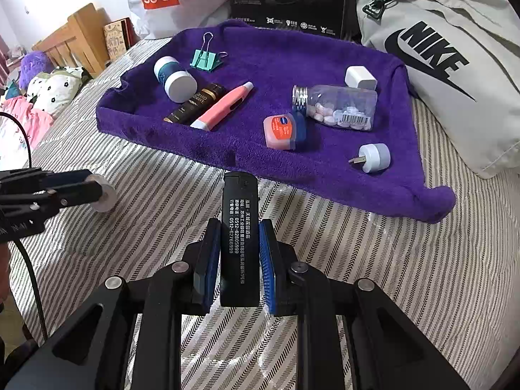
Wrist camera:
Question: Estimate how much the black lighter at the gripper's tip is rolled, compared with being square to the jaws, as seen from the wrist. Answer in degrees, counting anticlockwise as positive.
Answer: 2

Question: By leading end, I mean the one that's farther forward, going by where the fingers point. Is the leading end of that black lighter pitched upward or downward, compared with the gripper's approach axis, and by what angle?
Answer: Up by 47 degrees.

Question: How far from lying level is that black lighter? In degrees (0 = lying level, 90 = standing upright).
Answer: 4 degrees.

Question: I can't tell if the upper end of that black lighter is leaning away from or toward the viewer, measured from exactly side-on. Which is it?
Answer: Away.

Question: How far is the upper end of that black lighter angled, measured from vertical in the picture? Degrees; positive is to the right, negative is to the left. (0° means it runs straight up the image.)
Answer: -1

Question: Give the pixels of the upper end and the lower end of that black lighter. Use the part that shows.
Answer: 238,172 and 241,306

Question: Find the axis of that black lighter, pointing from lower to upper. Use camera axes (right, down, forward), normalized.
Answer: [-0.06, -0.93, 0.37]

